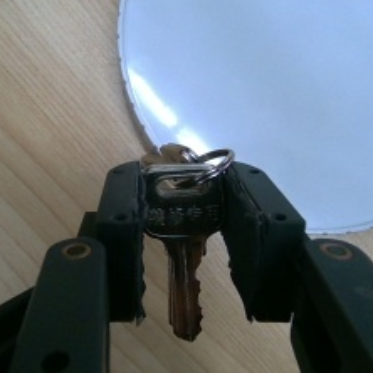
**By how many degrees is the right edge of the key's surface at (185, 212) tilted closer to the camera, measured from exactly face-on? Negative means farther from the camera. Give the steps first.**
Normal (right, down, forward): [0.10, 0.04, -0.99]
Result: -6

